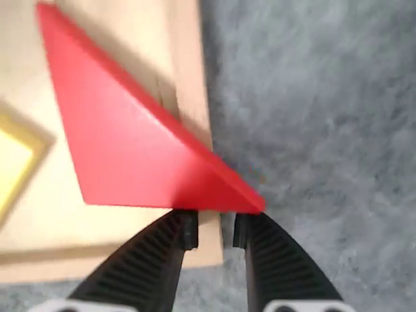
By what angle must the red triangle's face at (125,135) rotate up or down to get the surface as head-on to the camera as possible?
Turn it 22 degrees up.
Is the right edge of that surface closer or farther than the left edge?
Closer.
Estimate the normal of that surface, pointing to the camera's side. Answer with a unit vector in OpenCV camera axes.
(-0.14, 0.41, -0.90)
